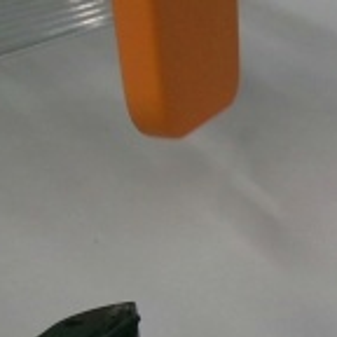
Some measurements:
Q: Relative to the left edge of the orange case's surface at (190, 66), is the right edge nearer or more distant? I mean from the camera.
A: more distant
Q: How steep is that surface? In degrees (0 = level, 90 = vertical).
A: 82 degrees
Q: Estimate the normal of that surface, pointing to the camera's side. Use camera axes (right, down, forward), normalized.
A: [0.79, 0.07, -0.60]
